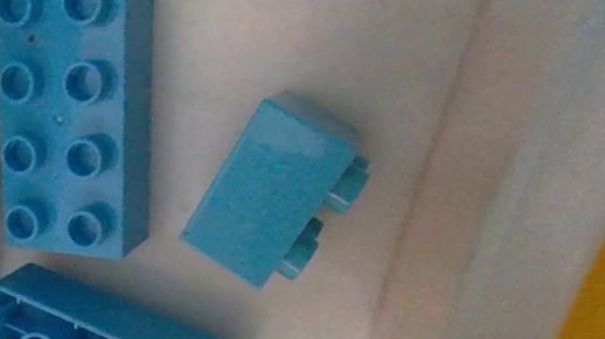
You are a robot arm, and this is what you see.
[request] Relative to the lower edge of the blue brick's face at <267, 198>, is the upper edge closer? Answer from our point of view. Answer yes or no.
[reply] Yes
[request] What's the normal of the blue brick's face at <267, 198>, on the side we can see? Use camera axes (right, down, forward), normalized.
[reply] x=-0.14, y=0.14, z=-0.98
